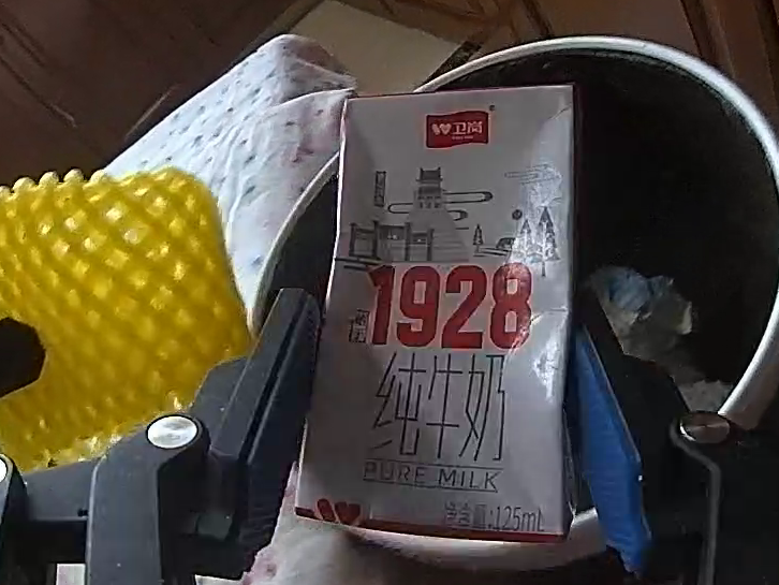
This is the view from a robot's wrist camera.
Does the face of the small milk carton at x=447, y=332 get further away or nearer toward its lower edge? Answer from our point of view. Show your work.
Normal (right, down, forward): (-0.31, -0.21, -0.92)
Result: nearer

